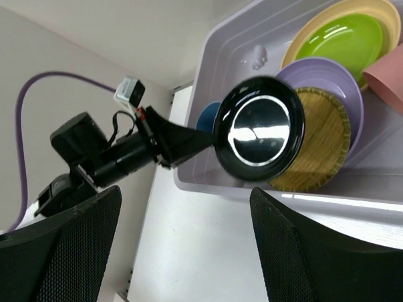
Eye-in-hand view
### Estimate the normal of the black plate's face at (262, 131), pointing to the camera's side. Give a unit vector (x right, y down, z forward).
(-0.78, -0.11, -0.62)

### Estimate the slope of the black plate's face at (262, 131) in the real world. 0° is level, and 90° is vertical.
10°

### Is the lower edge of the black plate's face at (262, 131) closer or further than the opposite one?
closer

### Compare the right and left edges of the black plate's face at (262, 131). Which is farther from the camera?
left

